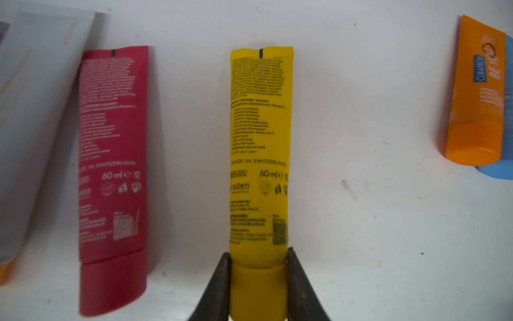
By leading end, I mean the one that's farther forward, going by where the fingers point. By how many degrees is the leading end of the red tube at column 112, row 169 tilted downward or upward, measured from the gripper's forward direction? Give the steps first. Ends: upper column 114, row 35; lower column 111, row 311
Axis, lower to upper (right, down, forward): x=-0.17, y=-0.96, z=0.21
Fingers: x=-0.01, y=-0.46, z=0.89
Result: 50 degrees up
